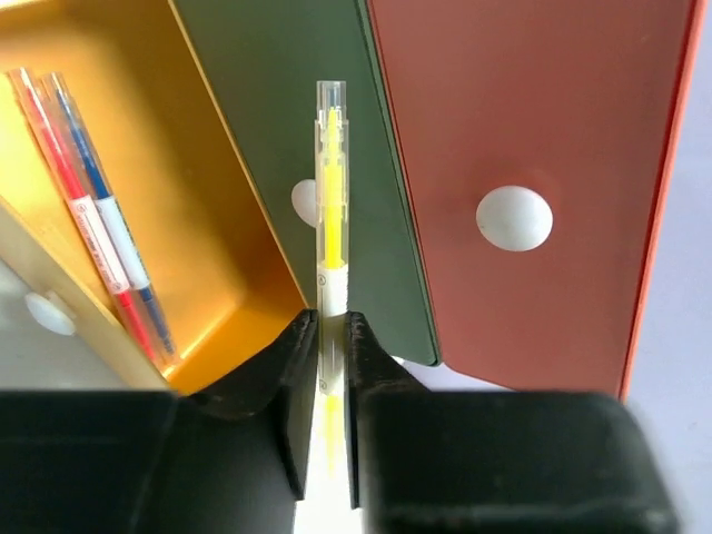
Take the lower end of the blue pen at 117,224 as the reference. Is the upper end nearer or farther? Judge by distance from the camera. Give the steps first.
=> Ends: upper 52,73; lower 172,354
Axis, lower to upper (right, down, forward): [-0.16, -0.89, -0.43]
Result: Nearer
